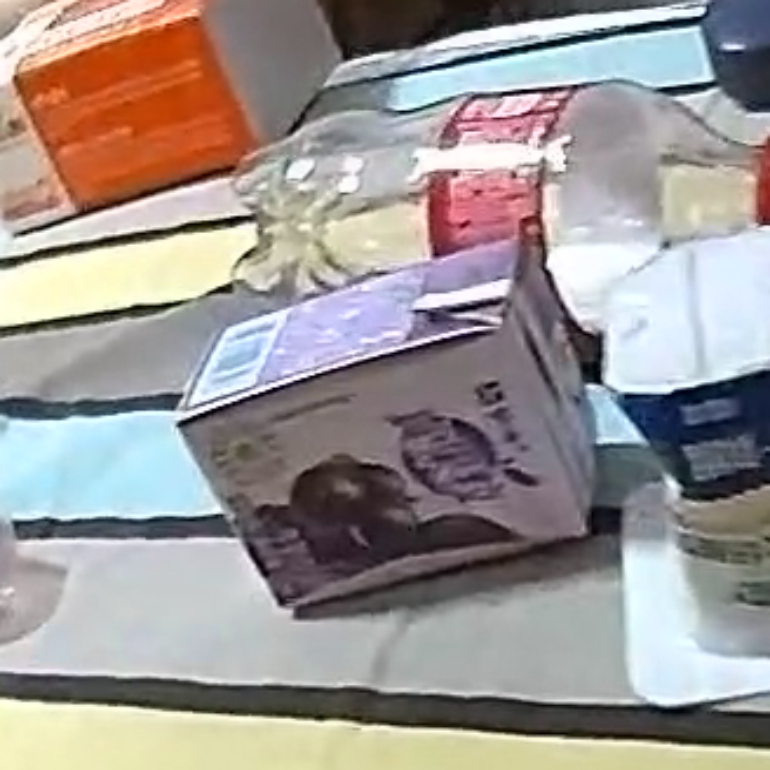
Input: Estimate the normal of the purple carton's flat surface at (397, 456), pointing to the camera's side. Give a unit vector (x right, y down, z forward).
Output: (-0.17, 0.52, -0.84)
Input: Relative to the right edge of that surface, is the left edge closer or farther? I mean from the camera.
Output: farther
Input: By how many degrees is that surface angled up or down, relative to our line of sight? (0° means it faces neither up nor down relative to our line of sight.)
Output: down by 34 degrees
